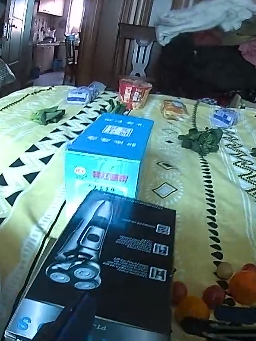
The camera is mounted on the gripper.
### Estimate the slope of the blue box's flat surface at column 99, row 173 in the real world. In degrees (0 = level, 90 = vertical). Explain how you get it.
Normal (right, down, forward): [-0.16, 0.38, -0.91]
Up: [0.10, -0.88, -0.46]
Result: 87 degrees.

